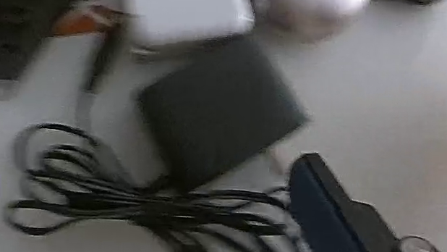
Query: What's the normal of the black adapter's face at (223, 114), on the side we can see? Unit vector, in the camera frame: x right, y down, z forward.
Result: (0.21, -0.13, -0.97)
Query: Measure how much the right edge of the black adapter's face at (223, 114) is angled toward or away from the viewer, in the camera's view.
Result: Away from the viewer by 12°.
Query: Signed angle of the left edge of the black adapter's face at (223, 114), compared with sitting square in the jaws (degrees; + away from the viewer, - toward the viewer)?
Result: -1
